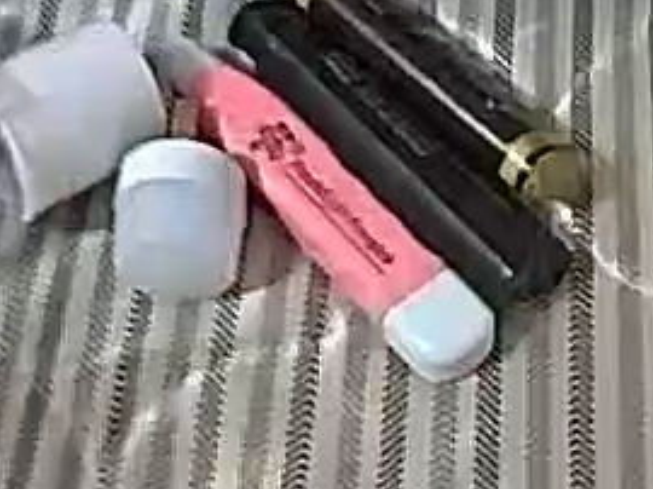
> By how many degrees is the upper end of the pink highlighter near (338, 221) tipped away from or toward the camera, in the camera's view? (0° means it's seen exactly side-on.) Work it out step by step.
Ends: upper (204, 70); lower (474, 369)
Axis, lower to upper (right, down, forward): [-0.60, -0.68, 0.43]
Result: 27 deg away.
